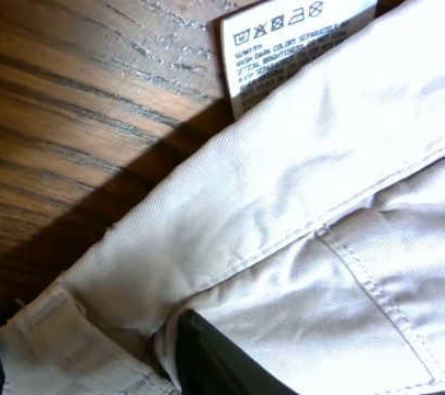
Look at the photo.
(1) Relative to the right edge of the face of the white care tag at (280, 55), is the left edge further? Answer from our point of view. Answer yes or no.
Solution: No
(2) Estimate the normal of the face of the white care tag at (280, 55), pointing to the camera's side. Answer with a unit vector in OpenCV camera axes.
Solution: [0.41, 0.34, -0.85]
